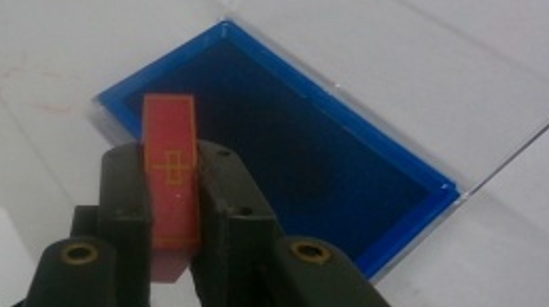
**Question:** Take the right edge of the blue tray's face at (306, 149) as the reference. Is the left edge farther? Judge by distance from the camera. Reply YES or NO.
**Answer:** NO

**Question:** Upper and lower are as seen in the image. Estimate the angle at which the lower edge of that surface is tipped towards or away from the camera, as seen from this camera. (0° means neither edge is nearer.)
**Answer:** 35 degrees towards the camera

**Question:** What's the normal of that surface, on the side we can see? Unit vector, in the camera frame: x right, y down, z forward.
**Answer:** x=0.18, y=-0.55, z=-0.82

